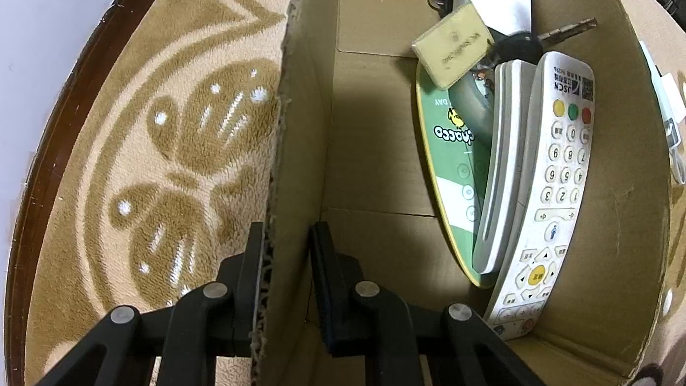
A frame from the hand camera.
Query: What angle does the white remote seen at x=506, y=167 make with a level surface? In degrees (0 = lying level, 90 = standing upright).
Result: 22°
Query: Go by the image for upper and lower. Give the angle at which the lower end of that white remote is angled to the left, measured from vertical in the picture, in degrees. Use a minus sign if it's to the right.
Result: 8
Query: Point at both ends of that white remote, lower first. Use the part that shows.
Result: x=482, y=273 and x=513, y=59
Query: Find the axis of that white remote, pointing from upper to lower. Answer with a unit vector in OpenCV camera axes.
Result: [-0.11, 0.97, 0.22]
